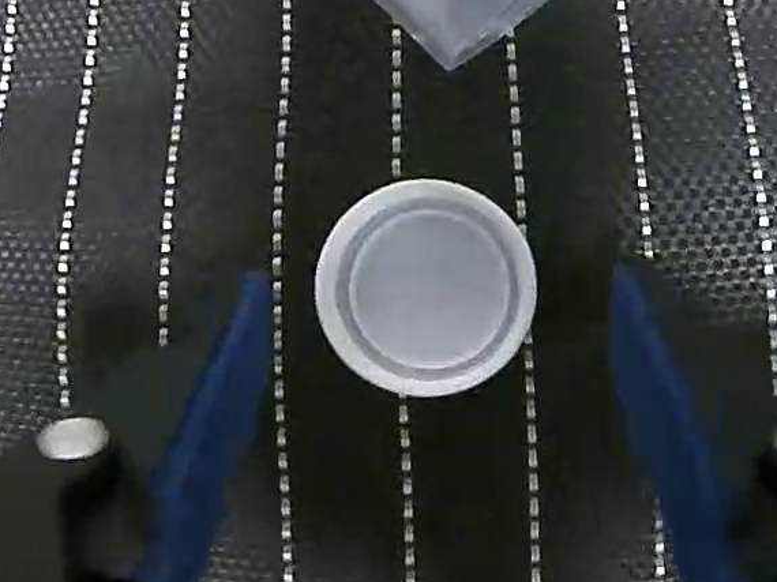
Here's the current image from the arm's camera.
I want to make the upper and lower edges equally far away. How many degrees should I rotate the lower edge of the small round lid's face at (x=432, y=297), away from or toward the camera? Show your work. Normal (right, down, forward): x=-0.25, y=0.06, z=-0.97
Result: turn it 4 degrees toward the camera
